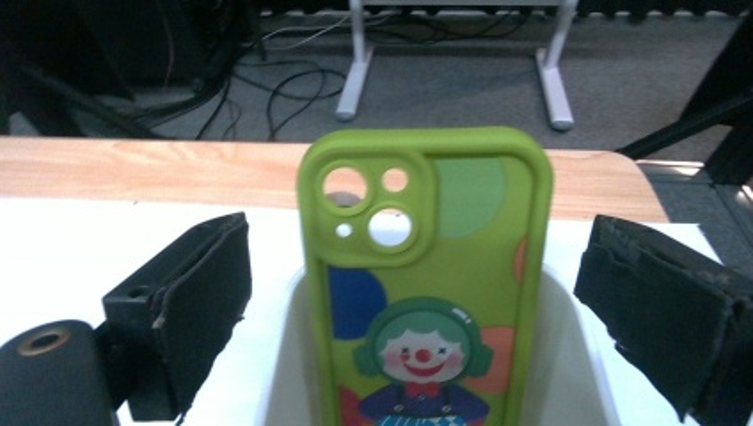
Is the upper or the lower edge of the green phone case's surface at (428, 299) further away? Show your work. Normal (right, down, forward): (-0.02, 0.37, -0.93)
Result: The lower edge
